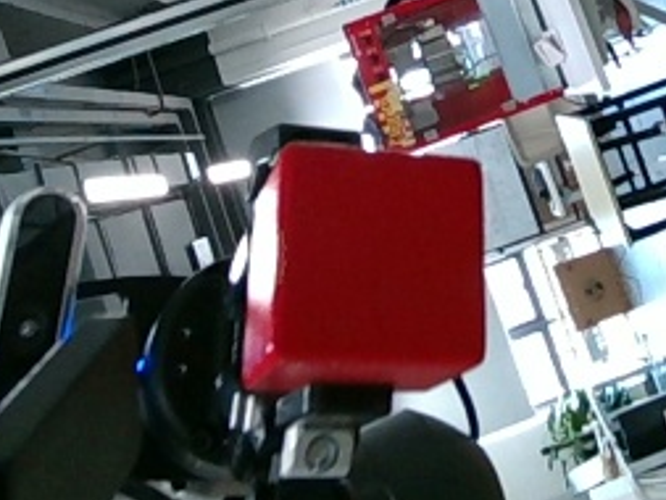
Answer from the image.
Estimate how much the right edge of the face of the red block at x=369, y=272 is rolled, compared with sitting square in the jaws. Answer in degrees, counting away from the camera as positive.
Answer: 14
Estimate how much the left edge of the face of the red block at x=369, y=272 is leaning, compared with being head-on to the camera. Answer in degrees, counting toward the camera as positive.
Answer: 6
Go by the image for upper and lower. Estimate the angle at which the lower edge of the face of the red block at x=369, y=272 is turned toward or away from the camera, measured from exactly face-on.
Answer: 3 deg away from the camera
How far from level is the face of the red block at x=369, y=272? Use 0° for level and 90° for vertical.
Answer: 78 deg
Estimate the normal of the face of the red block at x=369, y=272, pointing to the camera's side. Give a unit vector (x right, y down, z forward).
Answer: (0.08, 0.04, -1.00)
